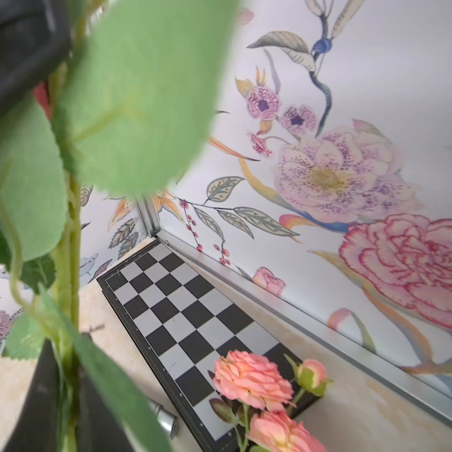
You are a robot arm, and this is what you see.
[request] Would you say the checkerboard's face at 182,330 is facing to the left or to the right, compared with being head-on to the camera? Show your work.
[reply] Normal (right, down, forward): (-0.10, -0.74, -0.67)
Result: to the left
